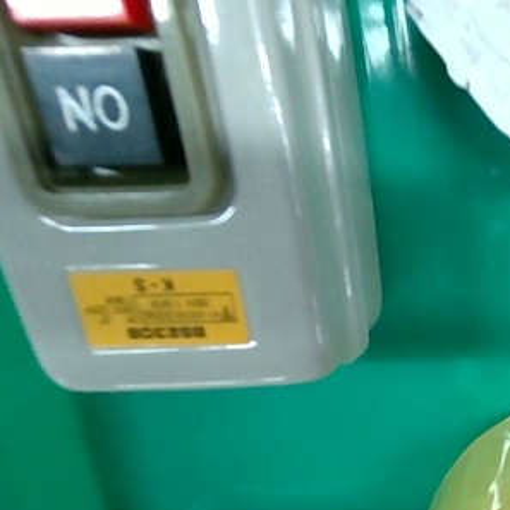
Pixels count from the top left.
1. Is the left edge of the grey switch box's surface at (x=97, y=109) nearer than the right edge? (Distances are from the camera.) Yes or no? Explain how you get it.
Normal (right, down, forward): [-0.36, 0.18, -0.91]
Result: No.
